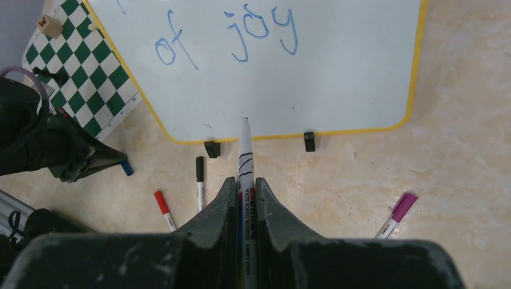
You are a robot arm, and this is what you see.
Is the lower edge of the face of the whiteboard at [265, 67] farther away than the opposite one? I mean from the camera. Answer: yes
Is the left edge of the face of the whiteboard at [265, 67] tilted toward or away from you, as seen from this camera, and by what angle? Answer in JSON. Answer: {"direction": "away", "degrees": 11}
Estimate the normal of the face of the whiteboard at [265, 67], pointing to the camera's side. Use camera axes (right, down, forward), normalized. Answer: (-0.20, 0.68, -0.70)
